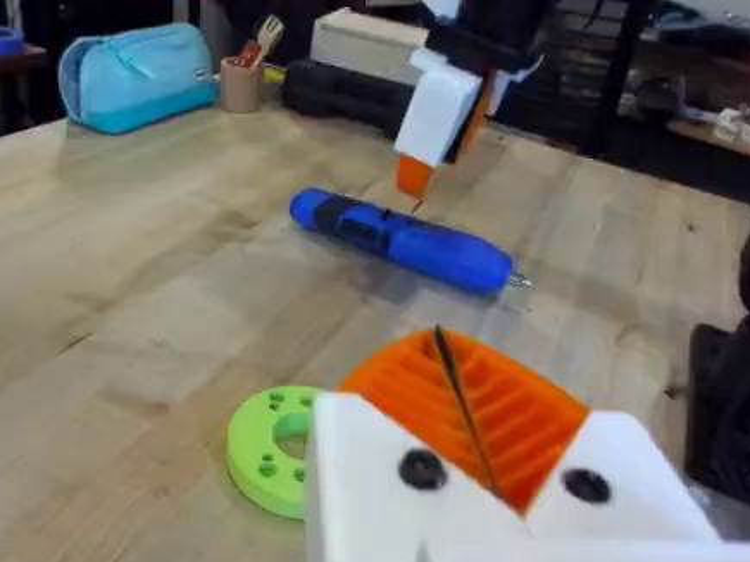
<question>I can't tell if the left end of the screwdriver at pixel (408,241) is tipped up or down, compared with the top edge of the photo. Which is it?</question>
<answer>up</answer>
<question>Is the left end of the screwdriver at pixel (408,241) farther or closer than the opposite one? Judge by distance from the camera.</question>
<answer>farther</answer>
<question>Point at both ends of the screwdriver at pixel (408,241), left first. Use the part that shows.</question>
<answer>(292,200) and (530,285)</answer>
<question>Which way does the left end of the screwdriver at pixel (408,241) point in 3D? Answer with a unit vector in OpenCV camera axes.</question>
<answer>x=-0.89, y=-0.36, z=0.30</answer>
